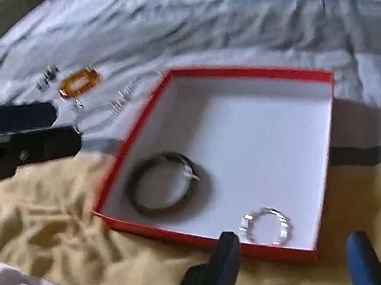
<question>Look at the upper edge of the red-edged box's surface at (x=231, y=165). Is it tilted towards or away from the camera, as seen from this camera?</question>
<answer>Away.</answer>
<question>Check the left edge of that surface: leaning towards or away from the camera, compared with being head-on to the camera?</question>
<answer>Away.</answer>
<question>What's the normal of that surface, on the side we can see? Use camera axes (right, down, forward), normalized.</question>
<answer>x=-0.29, y=-0.65, z=-0.70</answer>
